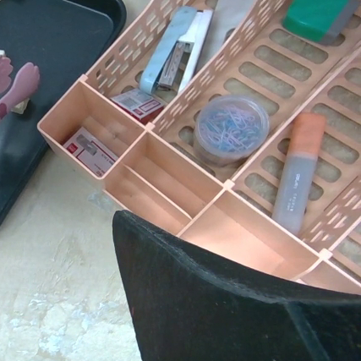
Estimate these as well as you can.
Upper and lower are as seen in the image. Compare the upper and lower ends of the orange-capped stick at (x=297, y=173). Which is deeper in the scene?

the upper end

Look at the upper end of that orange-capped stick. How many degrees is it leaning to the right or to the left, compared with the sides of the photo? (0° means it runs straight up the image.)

13 degrees to the right

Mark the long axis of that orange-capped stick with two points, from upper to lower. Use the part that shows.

(x=312, y=112) and (x=283, y=232)

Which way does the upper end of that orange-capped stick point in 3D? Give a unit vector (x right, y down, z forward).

(0.23, -0.96, 0.18)

